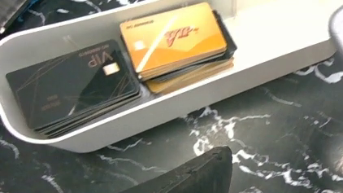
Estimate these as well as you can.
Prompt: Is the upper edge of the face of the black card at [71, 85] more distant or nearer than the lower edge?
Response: More distant

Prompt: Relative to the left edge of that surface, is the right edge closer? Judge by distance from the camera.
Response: Yes

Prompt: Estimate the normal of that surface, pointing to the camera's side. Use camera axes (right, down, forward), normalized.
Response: x=-0.16, y=-0.28, z=-0.95

